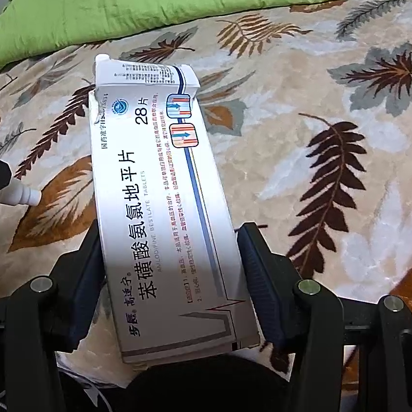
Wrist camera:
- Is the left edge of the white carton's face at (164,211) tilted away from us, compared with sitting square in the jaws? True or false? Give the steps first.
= Normal (right, down, forward): (0.32, -0.31, -0.89)
Line between the fingertips: (0.99, -0.01, 0.11)
Result: false
